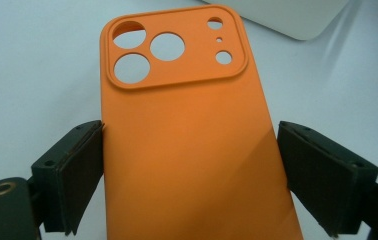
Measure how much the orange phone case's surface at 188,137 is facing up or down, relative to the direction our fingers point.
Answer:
Up by 35°
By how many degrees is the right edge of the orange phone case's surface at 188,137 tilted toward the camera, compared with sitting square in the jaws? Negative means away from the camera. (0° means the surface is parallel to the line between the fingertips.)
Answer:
1
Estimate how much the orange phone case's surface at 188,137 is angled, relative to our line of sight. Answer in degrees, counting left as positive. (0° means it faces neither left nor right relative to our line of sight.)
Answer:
-5
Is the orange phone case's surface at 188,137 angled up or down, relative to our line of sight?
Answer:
Up
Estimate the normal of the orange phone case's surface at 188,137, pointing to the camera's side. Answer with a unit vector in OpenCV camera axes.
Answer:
[0.09, -0.29, -0.95]
